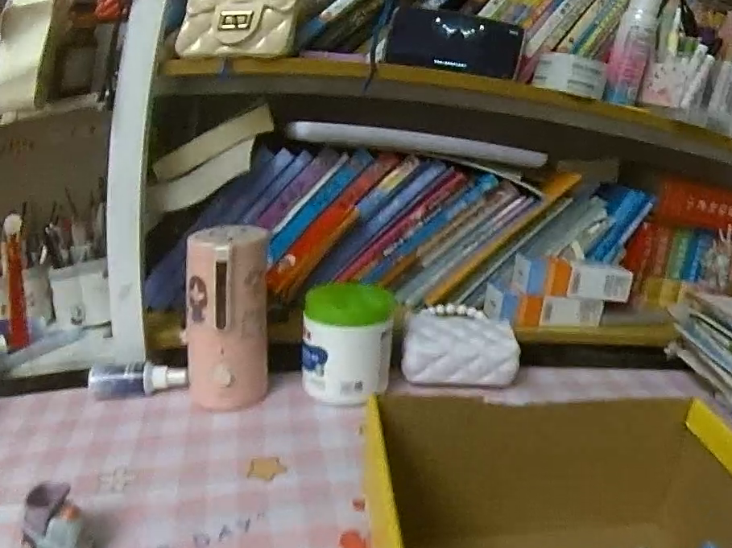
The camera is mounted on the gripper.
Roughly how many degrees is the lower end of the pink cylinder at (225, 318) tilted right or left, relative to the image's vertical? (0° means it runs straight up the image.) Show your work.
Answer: Ends: lower (229, 411); upper (228, 225)
Result: Right by 1 degree.
